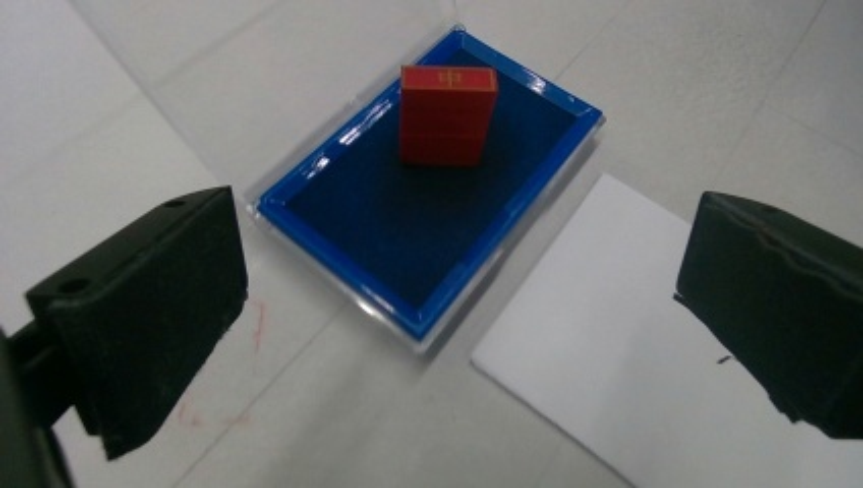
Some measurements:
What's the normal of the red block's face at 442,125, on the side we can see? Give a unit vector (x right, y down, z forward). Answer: x=-0.01, y=0.89, z=-0.45
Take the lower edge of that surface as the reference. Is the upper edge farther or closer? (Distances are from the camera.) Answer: closer
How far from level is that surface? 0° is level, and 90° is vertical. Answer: 89°
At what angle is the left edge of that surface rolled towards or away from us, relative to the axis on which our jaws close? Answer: 0°
